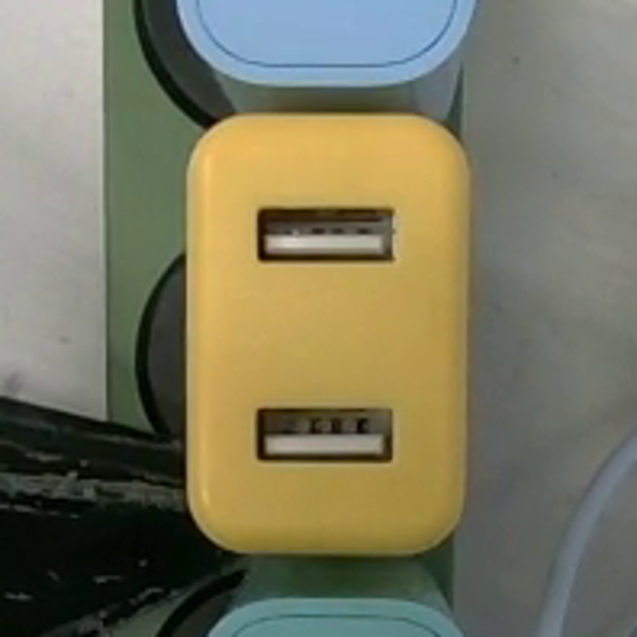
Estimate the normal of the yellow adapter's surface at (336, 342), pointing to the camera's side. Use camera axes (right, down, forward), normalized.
(-0.01, -0.15, -0.99)
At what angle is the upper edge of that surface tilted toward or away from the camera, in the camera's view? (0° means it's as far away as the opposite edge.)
7 degrees away from the camera
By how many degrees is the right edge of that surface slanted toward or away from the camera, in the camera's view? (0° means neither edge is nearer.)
0 degrees
